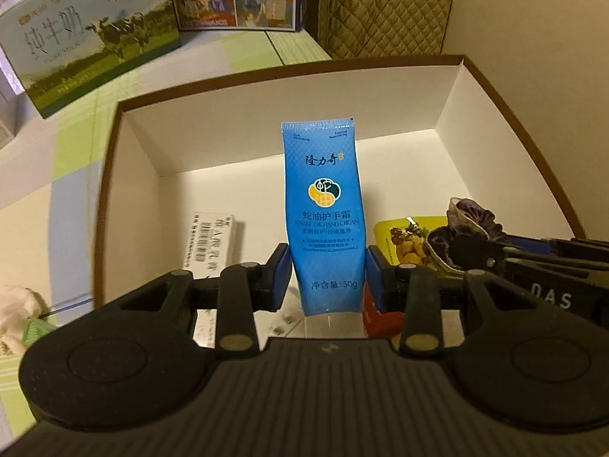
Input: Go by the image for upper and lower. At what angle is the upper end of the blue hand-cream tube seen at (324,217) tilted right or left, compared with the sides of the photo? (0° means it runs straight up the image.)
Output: Left by 5 deg
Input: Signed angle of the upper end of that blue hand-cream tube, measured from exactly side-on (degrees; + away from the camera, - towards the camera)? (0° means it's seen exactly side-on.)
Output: 22
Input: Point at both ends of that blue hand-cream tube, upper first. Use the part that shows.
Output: (316,119) and (333,314)
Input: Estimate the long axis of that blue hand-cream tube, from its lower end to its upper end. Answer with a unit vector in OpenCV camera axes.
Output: x=-0.06, y=-0.95, z=0.32
